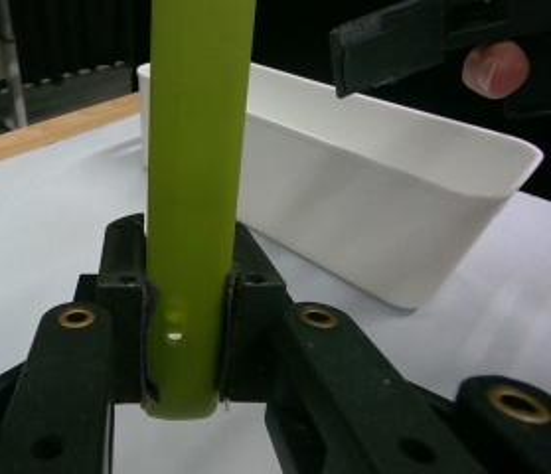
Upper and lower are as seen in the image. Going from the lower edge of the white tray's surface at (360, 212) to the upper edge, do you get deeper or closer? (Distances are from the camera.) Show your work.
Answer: Normal (right, down, forward): (-0.56, 0.45, -0.70)
Result: Closer
